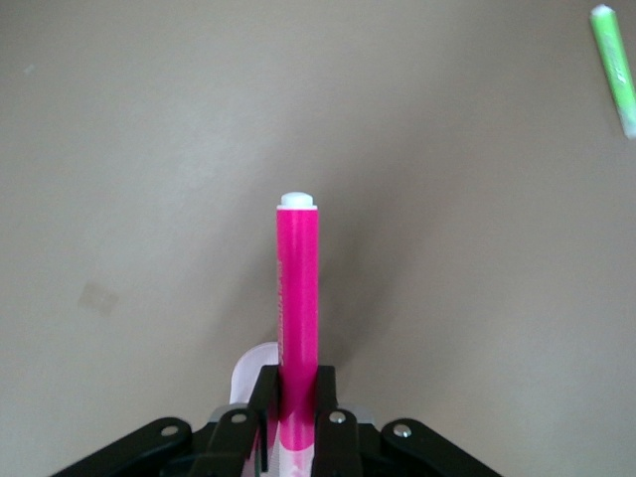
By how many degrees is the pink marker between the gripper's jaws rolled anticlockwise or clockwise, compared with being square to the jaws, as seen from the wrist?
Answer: 2° clockwise.
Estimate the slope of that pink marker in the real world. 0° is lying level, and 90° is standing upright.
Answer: 3°.
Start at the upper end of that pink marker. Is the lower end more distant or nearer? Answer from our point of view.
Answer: More distant.
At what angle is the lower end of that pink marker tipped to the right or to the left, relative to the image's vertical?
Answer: 0°.
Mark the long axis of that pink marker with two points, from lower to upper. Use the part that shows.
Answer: x=297, y=450 and x=298, y=193
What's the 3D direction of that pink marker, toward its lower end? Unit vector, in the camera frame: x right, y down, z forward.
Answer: (-0.01, 0.98, 0.18)
